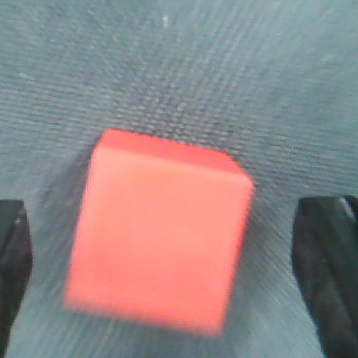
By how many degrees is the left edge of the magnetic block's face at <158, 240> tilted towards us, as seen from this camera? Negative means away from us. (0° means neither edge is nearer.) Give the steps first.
Normal (right, down, forward): x=0.10, y=0.18, z=-0.98
Result: 4

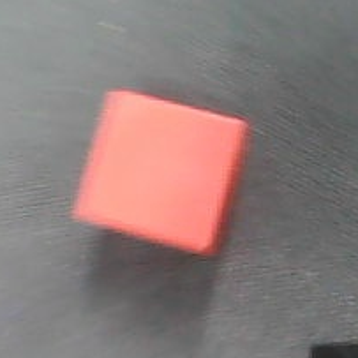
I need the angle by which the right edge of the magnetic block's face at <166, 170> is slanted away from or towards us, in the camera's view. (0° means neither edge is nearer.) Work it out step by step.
Normal (right, down, forward): x=-0.04, y=-0.15, z=-0.99
Result: 3 degrees towards

